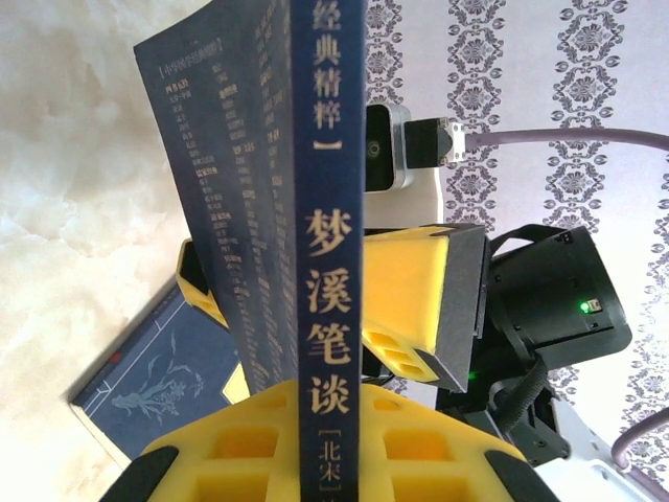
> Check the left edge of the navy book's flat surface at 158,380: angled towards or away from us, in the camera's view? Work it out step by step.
Normal (right, down, forward): [0.90, -0.09, -0.44]
Result: towards
